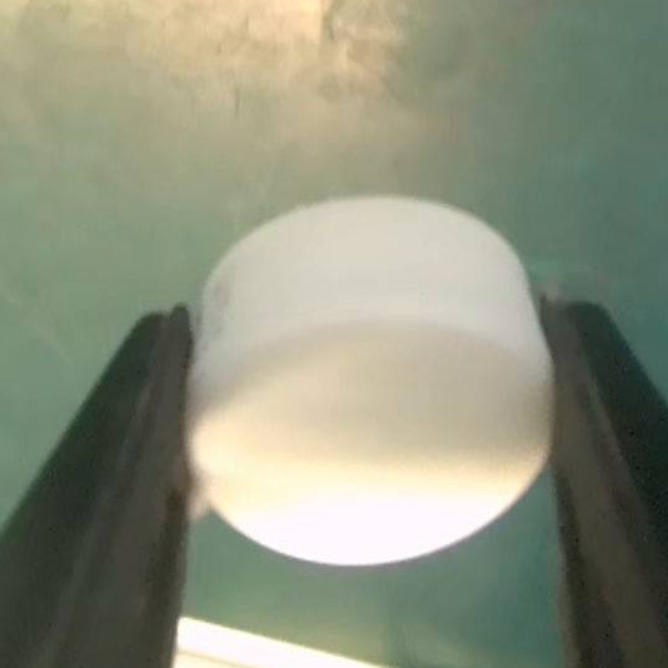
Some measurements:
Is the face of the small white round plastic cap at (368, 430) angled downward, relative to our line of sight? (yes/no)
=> Yes.
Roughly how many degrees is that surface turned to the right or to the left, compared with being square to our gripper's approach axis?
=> 3° right.
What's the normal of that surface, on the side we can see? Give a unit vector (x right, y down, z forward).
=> x=0.03, y=0.76, z=-0.65
